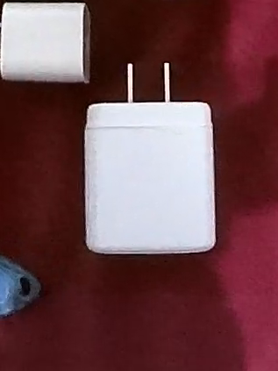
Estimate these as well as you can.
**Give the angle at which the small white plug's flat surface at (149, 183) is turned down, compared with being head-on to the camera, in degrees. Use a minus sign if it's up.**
0

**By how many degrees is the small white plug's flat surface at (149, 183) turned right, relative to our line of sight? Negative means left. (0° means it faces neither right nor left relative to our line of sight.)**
2

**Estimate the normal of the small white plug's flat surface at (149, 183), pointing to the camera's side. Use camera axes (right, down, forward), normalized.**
[0.01, 0.01, -1.00]

